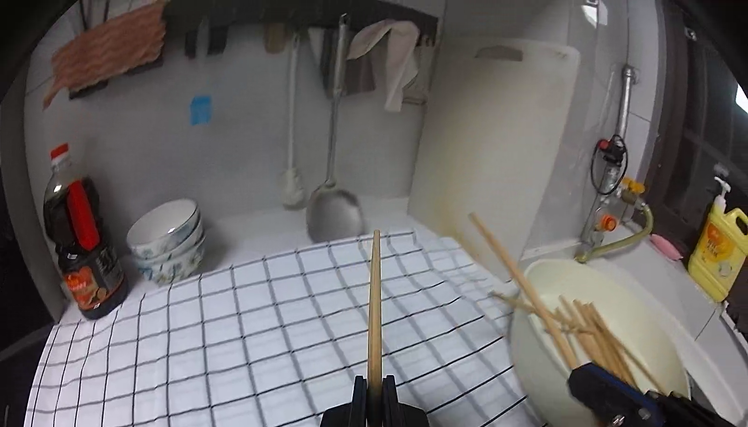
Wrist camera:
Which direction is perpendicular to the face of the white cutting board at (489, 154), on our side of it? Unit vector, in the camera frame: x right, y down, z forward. (-0.84, 0.08, -0.54)
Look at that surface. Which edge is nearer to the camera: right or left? Right
